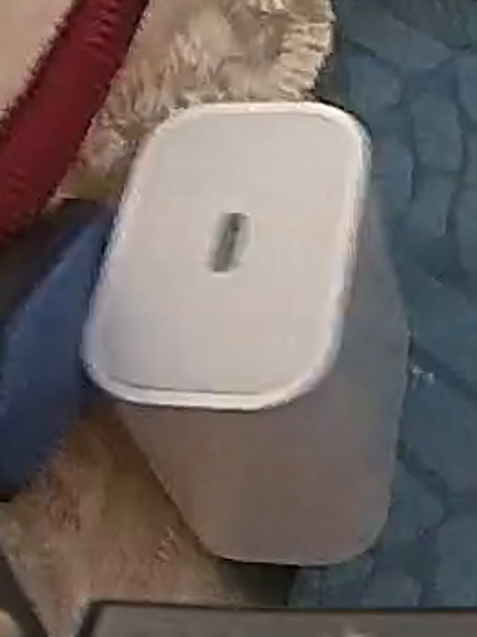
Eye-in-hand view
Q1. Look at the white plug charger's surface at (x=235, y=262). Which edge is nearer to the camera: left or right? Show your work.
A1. Normal (right, down, forward): x=-0.20, y=-0.50, z=-0.84
Result: the right edge

